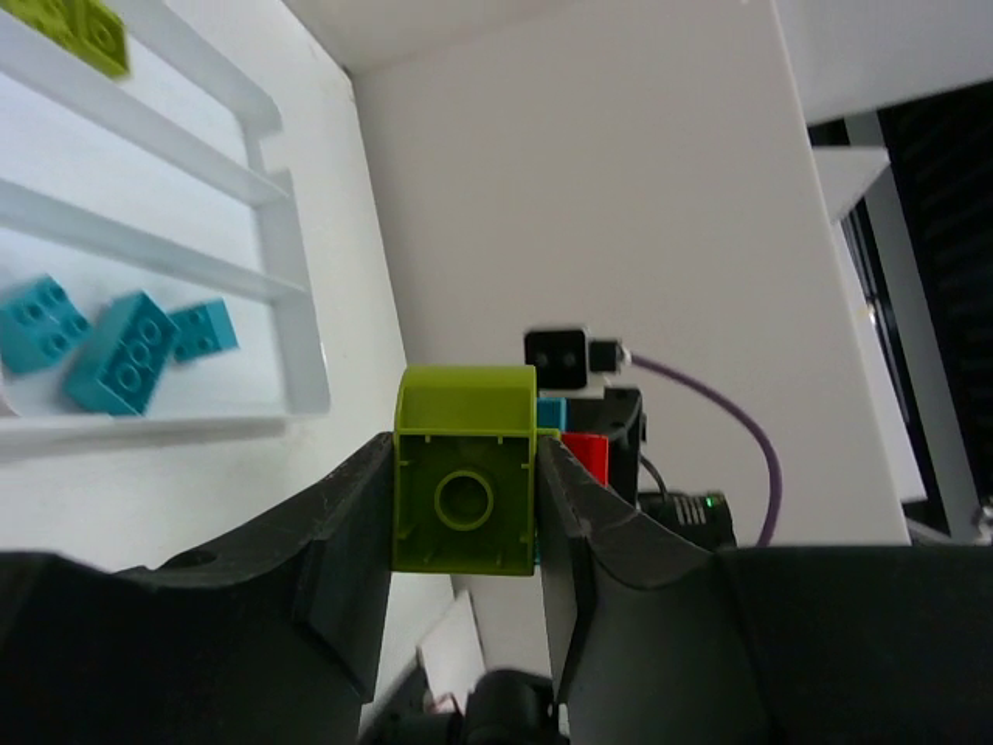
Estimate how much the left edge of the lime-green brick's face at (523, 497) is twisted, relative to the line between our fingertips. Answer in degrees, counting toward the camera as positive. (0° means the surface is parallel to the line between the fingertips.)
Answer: -2
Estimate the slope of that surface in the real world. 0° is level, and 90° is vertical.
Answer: 80°
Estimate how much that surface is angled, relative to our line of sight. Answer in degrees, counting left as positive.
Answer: 0
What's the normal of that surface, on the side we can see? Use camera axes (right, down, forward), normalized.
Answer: x=-0.05, y=-0.18, z=-0.98
